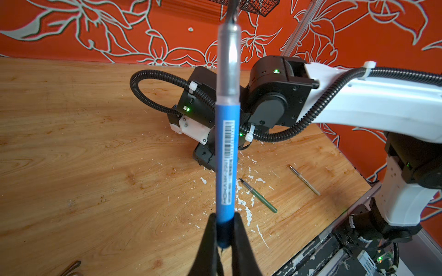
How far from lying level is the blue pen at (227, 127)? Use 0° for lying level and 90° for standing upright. 51 degrees.
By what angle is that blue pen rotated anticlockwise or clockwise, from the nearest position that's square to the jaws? 1 degree clockwise.
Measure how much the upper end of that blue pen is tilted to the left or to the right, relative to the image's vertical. 1 degree right.
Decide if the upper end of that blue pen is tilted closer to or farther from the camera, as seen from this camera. Closer.
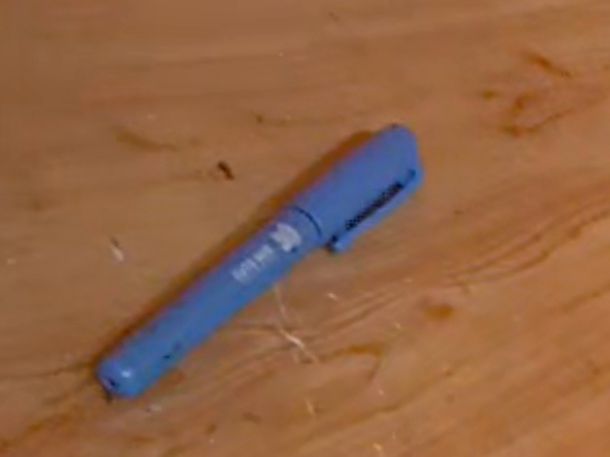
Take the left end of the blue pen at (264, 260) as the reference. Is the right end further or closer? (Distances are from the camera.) Further.
